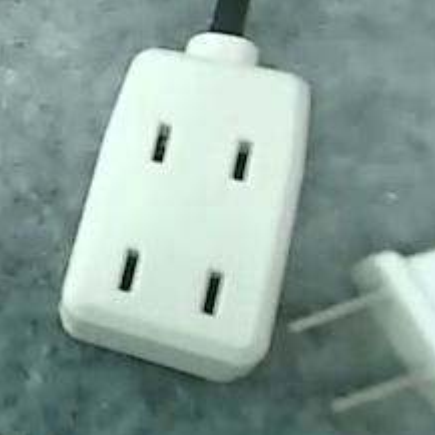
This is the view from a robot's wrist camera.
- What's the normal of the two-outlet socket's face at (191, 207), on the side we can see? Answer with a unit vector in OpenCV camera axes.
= (0.14, -0.31, -0.94)
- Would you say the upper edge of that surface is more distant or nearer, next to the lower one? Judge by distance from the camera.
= More distant
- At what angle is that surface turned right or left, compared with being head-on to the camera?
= 7° right
